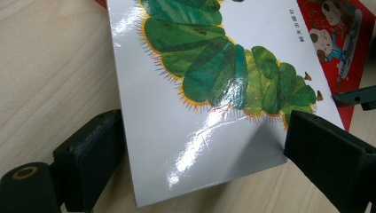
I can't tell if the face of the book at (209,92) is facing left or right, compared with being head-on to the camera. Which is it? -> right
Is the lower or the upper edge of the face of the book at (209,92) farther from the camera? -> the upper edge
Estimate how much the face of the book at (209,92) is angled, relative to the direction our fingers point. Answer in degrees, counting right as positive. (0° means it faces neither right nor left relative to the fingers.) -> 20
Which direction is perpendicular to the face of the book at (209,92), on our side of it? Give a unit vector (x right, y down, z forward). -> x=0.29, y=-0.22, z=-0.93
